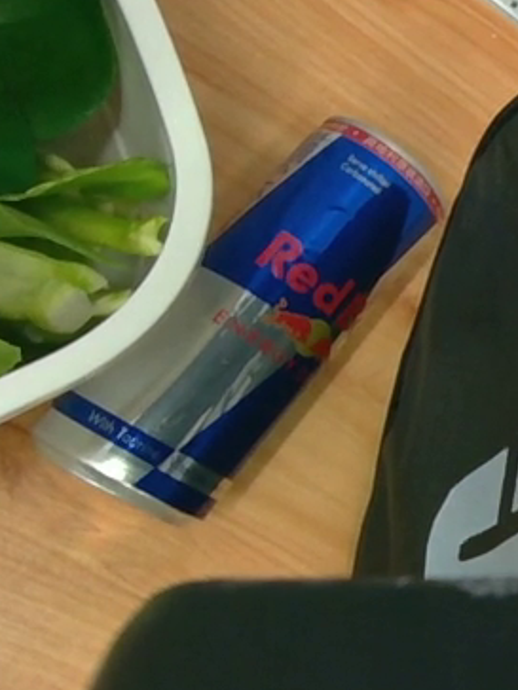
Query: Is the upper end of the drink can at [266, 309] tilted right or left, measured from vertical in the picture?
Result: right
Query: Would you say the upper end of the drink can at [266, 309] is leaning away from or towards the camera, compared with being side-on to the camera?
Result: away
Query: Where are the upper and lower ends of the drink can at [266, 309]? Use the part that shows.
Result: [394, 144] and [121, 496]
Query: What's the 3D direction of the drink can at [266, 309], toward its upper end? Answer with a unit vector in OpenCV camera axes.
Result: [0.55, -0.82, 0.16]
